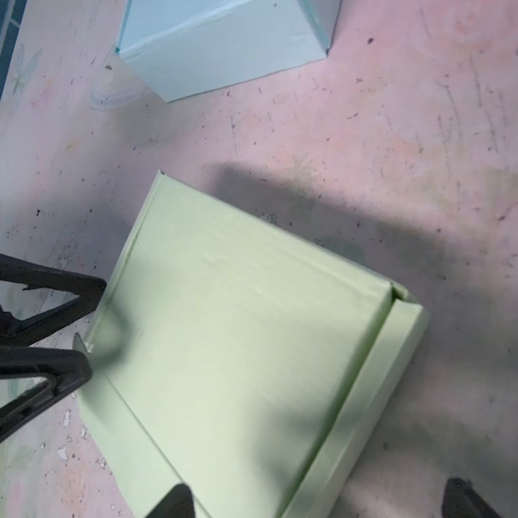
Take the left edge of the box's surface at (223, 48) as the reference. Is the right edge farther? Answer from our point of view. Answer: no
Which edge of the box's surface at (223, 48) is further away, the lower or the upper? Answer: the lower edge
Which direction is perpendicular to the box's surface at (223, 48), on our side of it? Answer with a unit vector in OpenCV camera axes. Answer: [-0.28, 0.93, -0.22]
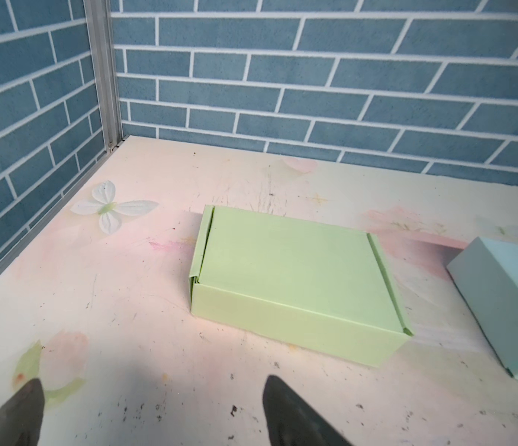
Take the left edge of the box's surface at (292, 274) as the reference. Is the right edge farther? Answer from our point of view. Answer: yes
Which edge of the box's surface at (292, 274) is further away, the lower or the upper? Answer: the upper edge
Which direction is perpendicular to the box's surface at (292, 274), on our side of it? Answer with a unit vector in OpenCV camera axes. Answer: [0.24, -0.76, -0.61]
